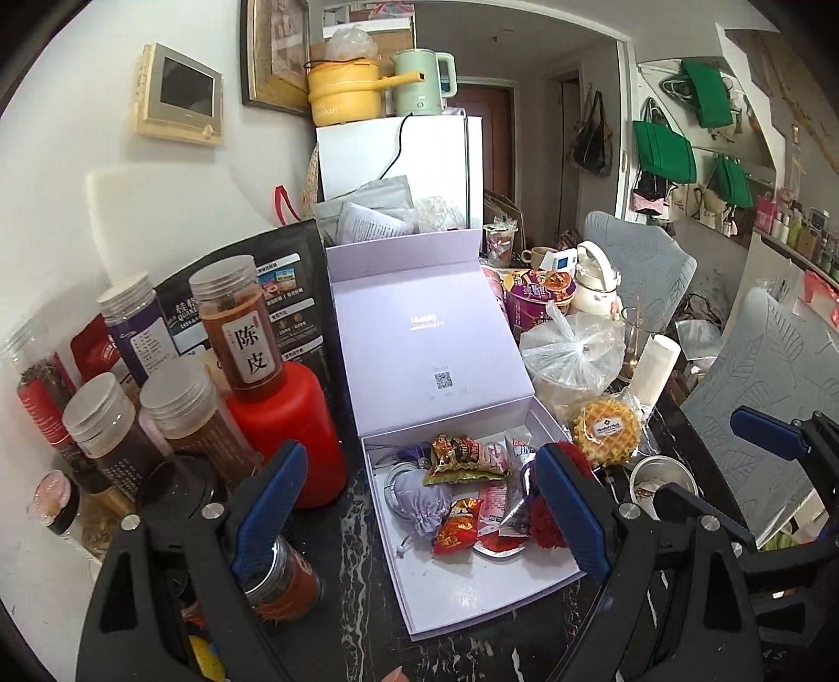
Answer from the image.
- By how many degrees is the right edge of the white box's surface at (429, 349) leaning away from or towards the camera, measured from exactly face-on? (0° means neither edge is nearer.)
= 7° away from the camera
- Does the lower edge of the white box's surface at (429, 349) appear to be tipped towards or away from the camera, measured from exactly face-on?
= Towards the camera
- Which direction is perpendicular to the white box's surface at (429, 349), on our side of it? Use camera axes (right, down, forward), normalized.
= (0.08, -0.48, -0.87)
